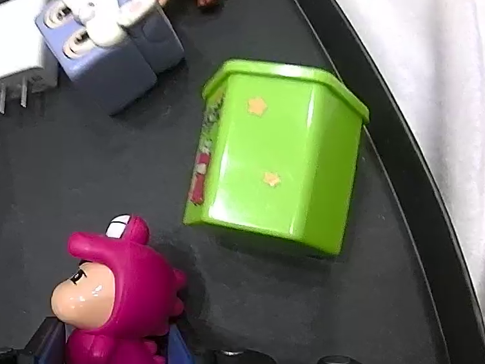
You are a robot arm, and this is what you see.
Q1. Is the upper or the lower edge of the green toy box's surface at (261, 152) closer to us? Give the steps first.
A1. Normal (right, down, forward): (-0.16, -0.21, -0.97)
Result: Lower.

